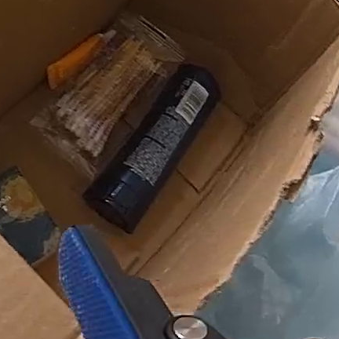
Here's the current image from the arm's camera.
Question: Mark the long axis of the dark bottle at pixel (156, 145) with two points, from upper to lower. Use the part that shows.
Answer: (205, 69) and (103, 218)

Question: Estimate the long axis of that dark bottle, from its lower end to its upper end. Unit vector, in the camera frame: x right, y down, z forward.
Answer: x=0.53, y=-0.76, z=0.39

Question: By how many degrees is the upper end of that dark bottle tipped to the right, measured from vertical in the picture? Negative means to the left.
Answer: 34

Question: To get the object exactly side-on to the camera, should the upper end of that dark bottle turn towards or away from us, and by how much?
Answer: turn it towards us by 25°

